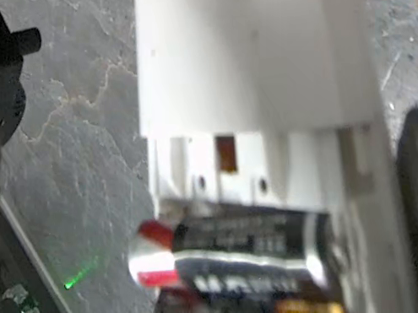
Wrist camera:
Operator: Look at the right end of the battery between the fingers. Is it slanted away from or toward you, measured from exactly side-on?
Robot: Toward
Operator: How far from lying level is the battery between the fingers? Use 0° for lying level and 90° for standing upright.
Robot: 9 degrees
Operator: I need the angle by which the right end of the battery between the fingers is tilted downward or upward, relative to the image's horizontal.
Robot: 2 degrees up
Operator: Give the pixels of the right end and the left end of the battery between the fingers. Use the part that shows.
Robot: x=337, y=250 and x=128, y=258
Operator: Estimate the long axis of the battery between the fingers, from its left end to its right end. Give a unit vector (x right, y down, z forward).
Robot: x=0.74, y=-0.10, z=-0.67
